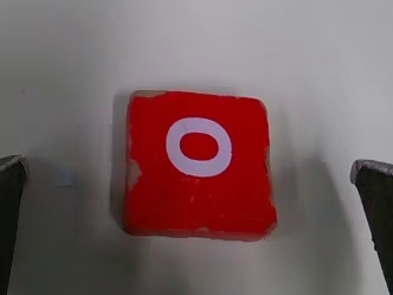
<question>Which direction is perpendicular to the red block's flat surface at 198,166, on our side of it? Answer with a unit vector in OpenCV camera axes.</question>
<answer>(0.28, -0.31, -0.91)</answer>
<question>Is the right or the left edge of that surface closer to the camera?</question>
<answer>the left edge</answer>
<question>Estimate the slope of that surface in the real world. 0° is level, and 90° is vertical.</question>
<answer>4°</answer>
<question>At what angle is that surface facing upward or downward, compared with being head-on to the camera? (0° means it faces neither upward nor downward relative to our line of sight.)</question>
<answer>upward by 16°</answer>
